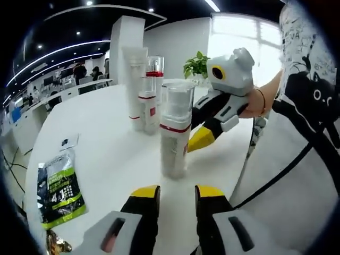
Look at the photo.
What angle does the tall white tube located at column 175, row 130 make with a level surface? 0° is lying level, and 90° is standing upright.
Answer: 87°
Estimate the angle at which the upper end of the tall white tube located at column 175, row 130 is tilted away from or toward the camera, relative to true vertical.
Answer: away by 3°
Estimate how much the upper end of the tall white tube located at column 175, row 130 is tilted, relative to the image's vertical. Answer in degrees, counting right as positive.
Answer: 6
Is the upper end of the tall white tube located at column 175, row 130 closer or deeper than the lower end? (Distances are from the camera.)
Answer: closer
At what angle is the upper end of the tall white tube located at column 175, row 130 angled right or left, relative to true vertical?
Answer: 0°
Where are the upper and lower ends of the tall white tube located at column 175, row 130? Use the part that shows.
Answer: column 180, row 82 and column 171, row 178
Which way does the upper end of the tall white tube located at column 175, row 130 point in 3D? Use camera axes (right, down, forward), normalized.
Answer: [0.06, -0.90, -0.44]
